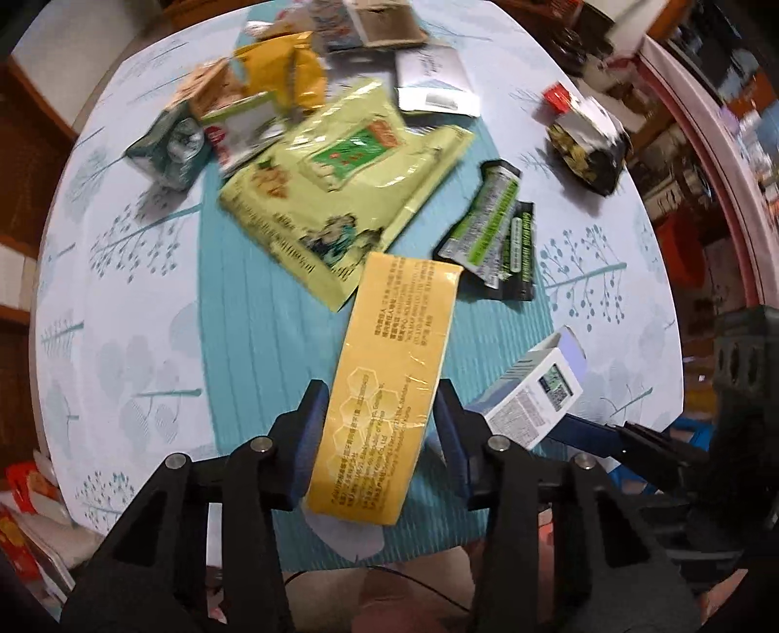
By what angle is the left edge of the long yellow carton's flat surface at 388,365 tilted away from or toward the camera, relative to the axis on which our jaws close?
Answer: away from the camera by 3°
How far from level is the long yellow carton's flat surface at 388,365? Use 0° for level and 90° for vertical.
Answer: 8°
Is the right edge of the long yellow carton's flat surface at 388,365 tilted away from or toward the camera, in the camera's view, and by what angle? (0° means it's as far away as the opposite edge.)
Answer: toward the camera by 1°
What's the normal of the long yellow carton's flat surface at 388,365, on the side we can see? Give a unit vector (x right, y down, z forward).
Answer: x=-0.01, y=-0.21, z=-0.98
